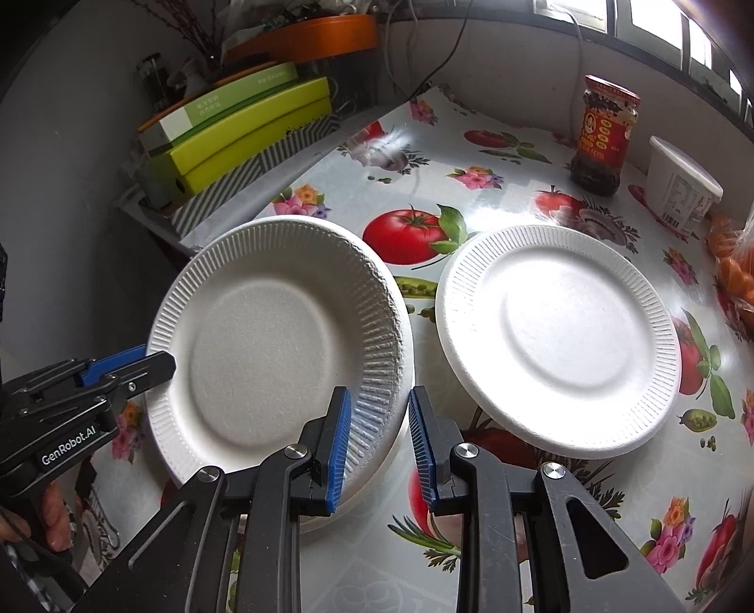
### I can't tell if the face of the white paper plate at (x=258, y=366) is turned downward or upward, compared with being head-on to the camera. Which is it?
up

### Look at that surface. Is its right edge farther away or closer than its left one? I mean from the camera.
closer

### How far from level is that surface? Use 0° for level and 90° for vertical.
10 degrees

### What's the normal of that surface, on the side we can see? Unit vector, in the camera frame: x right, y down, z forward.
[-0.15, -0.46, -0.88]

